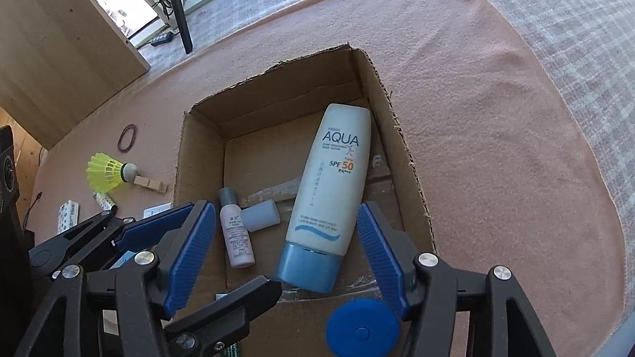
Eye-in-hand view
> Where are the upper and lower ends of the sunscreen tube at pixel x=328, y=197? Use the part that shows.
x=347, y=104 and x=304, y=290
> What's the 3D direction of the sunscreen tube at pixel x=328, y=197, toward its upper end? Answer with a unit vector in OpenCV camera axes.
x=0.22, y=-0.95, z=0.21
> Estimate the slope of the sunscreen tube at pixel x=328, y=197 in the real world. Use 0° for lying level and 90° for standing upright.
3 degrees
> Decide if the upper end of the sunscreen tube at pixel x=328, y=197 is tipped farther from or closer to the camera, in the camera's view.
farther
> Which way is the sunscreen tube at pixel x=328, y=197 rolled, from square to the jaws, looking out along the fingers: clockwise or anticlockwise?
clockwise
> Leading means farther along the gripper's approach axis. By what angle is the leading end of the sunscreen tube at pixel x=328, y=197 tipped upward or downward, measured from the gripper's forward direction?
up by 55 degrees
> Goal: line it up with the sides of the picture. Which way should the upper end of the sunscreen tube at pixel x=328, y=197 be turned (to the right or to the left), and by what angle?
turn it left by 13 degrees
